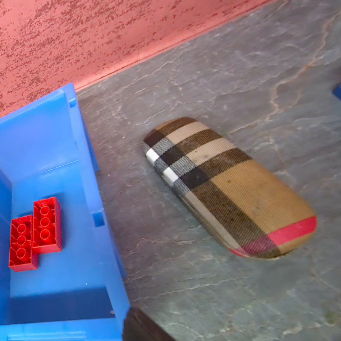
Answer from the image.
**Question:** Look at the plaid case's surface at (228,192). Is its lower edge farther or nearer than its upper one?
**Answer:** nearer

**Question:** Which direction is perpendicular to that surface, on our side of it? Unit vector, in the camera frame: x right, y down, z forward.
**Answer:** [-0.18, -0.45, -0.88]

